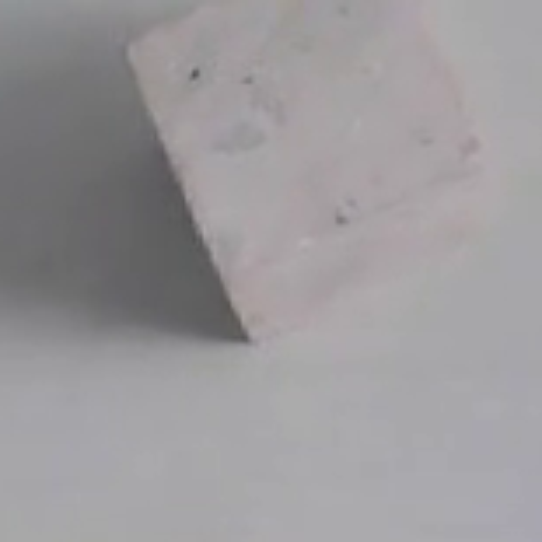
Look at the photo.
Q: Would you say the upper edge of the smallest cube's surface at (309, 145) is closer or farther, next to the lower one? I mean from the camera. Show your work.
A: Normal (right, down, forward): (-0.10, -0.22, -0.97)
Result: farther
